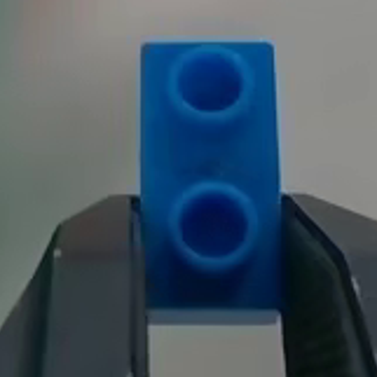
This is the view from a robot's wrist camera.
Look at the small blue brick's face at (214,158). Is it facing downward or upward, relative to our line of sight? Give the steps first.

Normal (right, down, forward): [0.05, -0.24, -0.97]
Result: upward

